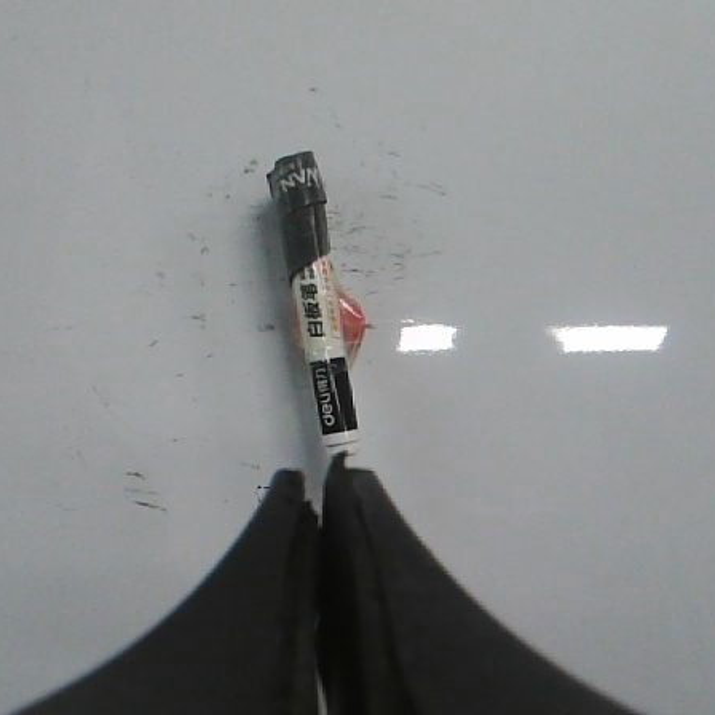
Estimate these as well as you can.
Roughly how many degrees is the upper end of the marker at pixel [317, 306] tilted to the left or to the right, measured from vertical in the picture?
10 deg left

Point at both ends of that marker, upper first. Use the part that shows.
[290, 154] and [343, 454]

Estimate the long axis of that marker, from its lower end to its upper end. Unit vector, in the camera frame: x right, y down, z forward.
[-0.17, -0.98, -0.03]

